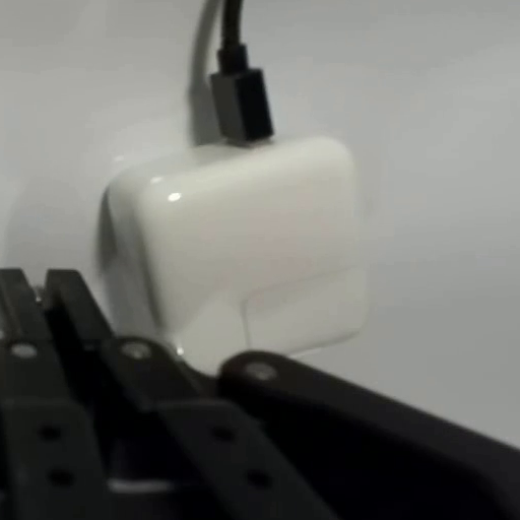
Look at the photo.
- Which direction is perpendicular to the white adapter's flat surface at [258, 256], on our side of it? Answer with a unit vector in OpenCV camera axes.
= x=0.44, y=0.20, z=-0.87
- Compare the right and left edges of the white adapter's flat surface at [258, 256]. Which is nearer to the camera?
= The left edge.
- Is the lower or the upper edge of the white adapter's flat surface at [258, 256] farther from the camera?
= The lower edge.
